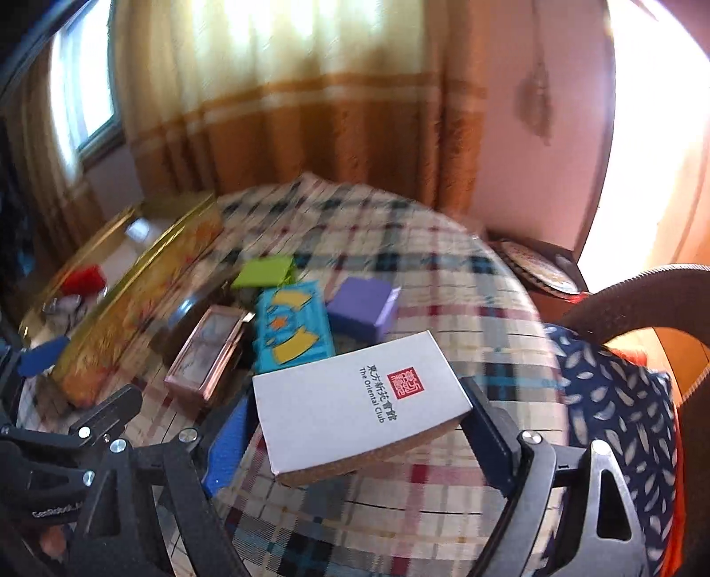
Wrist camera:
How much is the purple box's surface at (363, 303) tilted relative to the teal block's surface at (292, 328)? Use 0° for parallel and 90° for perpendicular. 1°
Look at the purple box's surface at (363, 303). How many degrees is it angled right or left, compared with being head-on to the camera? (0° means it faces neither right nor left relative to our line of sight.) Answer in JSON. {"direction": "left", "degrees": 4}
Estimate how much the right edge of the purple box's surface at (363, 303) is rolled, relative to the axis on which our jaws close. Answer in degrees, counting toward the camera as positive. 4
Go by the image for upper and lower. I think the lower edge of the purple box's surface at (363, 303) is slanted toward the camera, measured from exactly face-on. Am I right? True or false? true
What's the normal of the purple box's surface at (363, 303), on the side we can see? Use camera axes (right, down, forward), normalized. (-0.07, -0.74, -0.66)
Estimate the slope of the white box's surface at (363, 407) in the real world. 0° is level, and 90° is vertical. 8°
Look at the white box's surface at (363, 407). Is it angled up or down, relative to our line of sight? up
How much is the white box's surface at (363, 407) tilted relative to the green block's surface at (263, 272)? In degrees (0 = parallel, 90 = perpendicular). 4°
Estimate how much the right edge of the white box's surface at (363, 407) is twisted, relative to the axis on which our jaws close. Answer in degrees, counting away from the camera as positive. 0
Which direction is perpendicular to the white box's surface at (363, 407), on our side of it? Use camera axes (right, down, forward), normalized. (0.00, -0.73, -0.68)
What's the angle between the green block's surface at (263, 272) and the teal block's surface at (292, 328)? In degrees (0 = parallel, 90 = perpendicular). 1°
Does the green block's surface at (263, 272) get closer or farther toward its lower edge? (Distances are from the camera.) closer
